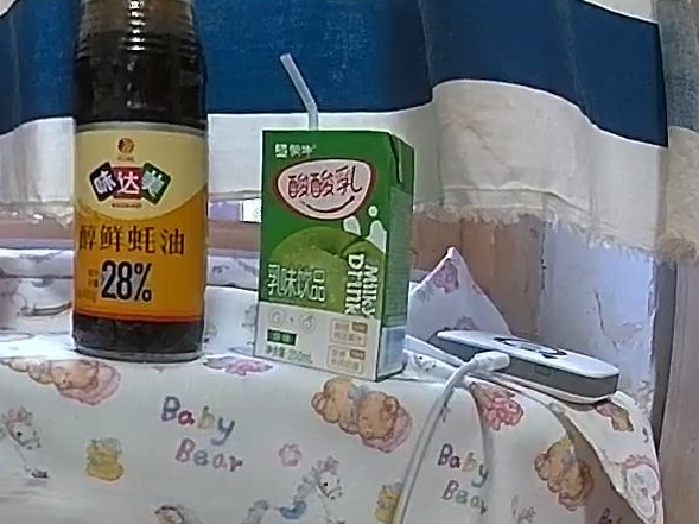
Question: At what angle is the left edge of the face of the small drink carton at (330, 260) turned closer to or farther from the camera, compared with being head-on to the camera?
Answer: farther from the camera by 23°

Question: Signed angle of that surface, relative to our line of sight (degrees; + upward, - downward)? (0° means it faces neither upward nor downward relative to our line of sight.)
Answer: 3

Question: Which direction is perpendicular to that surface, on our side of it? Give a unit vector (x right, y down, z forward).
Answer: [-0.36, -0.05, -0.93]

